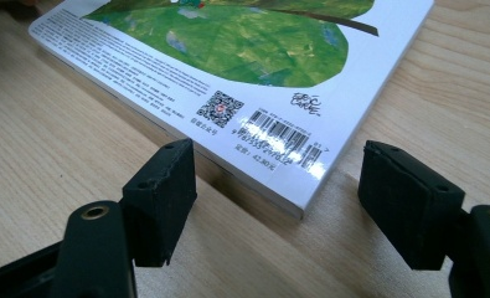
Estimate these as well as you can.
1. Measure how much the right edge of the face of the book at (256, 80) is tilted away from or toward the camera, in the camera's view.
Toward by 7 deg.
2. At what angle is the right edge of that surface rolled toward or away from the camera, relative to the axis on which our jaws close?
Toward by 6 deg.
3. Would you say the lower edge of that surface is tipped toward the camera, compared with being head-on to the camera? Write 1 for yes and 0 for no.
1
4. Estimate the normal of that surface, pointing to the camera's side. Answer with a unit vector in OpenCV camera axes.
(-0.13, -0.46, -0.88)
